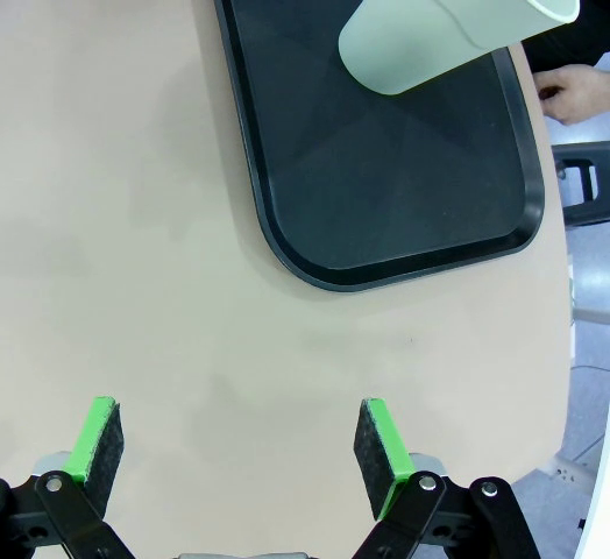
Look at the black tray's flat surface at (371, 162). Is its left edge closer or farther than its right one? closer
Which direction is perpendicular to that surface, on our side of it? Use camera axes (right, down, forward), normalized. (0.34, 0.04, -0.94)
